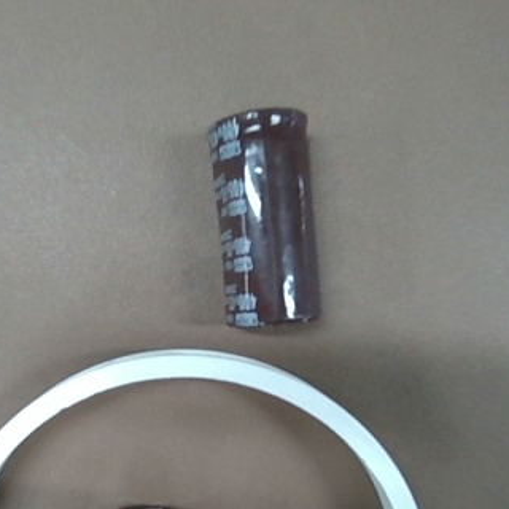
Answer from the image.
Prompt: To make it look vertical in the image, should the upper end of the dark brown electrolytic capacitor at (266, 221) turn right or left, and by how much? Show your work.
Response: Ends: upper (262, 109); lower (270, 325)
Result: Turn it 2° right

